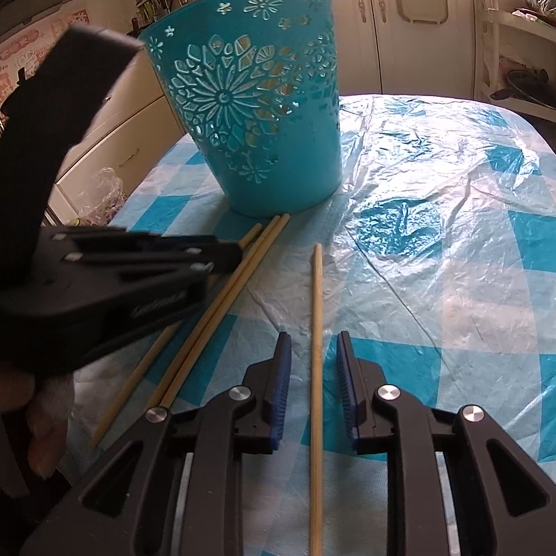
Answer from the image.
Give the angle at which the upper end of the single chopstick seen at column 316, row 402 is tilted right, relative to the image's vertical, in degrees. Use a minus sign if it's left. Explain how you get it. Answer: Ends: upper column 316, row 244; lower column 316, row 555
Result: 0
